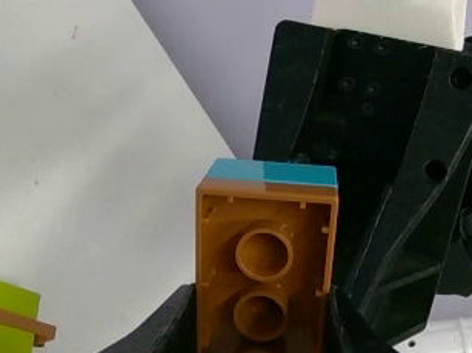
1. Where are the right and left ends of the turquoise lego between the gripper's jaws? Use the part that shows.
(338, 177) and (207, 167)
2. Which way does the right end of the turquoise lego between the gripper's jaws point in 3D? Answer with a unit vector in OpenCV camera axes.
(0.98, 0.07, -0.18)
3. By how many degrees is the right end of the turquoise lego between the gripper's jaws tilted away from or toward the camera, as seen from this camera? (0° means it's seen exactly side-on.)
toward the camera by 7°
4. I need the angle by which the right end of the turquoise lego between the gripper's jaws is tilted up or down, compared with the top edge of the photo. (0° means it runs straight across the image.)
down by 4°
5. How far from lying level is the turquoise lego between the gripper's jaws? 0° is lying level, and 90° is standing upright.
57°
